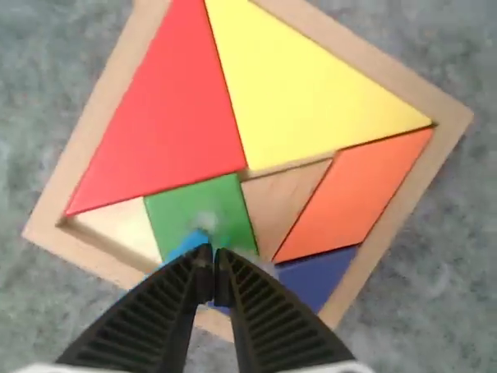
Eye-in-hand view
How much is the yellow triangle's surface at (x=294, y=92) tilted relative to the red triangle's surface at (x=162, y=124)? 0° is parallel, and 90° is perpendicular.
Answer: 0°
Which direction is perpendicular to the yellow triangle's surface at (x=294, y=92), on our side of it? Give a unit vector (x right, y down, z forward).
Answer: x=0.05, y=0.15, z=-0.99
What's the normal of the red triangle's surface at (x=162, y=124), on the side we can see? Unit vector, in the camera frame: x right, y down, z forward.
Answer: x=0.05, y=0.15, z=-0.99
